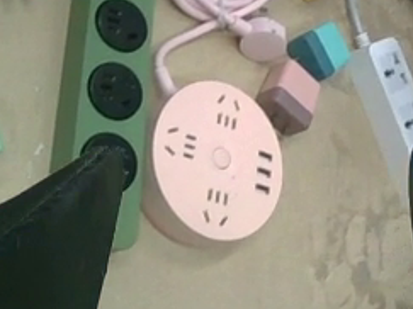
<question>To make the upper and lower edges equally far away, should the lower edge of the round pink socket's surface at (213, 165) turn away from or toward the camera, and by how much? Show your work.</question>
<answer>Normal (right, down, forward): (0.59, -0.20, -0.78)
Result: Turn it away from the camera by 13°</answer>
